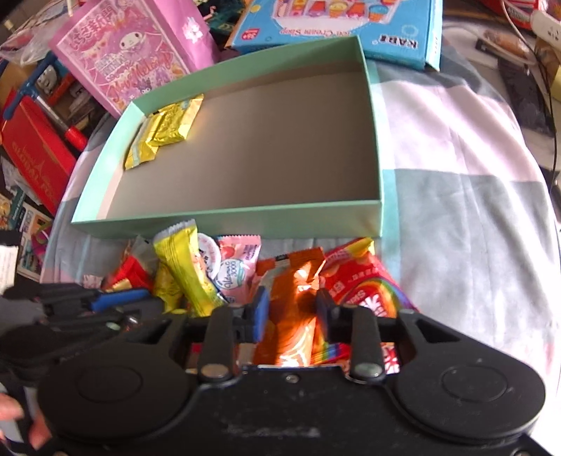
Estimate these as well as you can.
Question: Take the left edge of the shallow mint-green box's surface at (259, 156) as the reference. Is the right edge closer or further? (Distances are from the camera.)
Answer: closer

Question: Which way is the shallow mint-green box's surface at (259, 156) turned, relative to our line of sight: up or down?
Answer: up

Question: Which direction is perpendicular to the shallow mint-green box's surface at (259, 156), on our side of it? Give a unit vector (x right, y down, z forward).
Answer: [-0.32, -0.39, -0.86]

